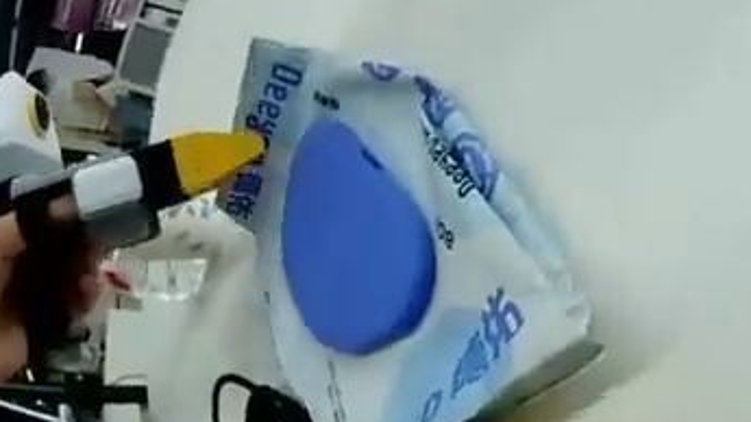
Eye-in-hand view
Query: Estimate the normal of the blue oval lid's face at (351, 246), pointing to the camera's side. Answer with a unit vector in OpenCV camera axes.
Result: x=-0.79, y=-0.19, z=-0.59
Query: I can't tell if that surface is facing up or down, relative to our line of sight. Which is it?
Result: Up
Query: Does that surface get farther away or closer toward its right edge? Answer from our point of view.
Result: Closer
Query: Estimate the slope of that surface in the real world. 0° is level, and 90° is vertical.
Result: 3 degrees
